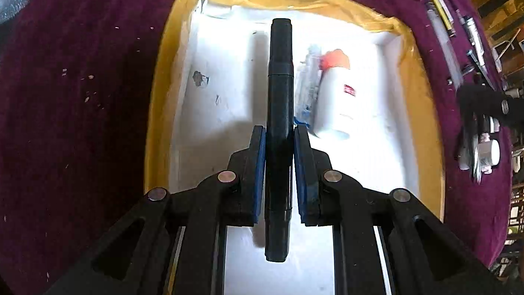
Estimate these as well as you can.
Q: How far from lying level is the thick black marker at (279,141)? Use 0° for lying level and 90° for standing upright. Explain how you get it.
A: Ends: upper (282,18); lower (275,262)
Axis, lower to upper (right, down, forward): (0.04, -1.00, 0.01)
Up: (0.29, -0.06, -0.96)
Result: 4°
